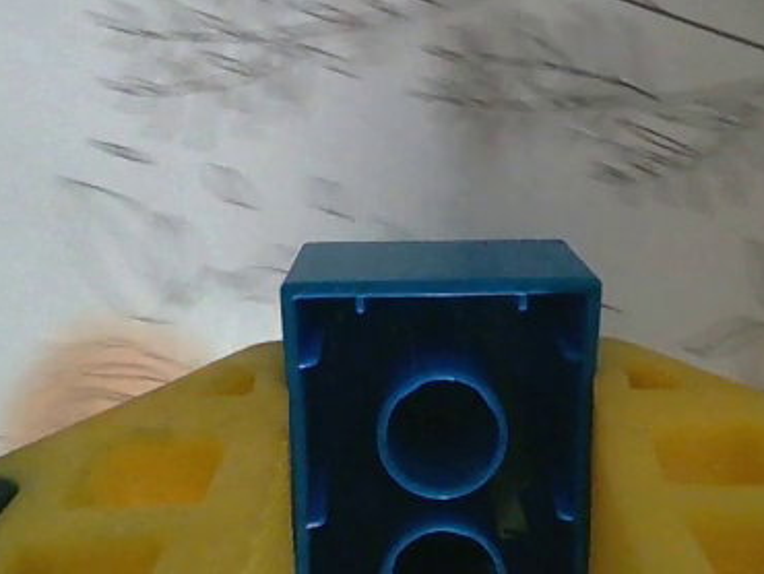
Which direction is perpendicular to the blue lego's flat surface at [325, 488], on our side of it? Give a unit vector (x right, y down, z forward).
(-0.02, 0.17, -0.98)
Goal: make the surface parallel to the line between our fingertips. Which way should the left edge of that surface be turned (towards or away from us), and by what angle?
Turn it away from us by 2 degrees.
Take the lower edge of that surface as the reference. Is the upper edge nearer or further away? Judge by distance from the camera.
Nearer.
